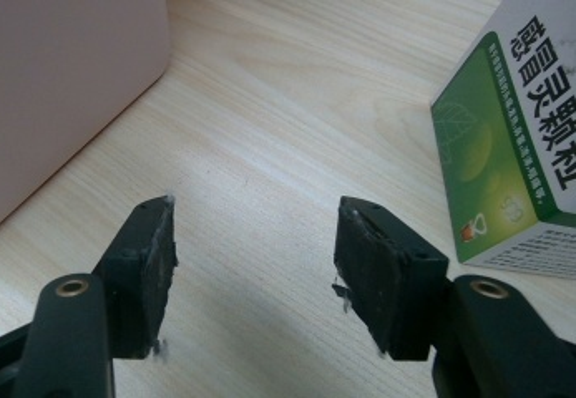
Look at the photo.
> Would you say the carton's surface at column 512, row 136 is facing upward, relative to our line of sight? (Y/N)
Y
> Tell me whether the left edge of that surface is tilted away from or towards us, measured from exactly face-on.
away
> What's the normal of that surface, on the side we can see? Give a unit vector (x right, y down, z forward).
(-0.98, -0.11, -0.16)
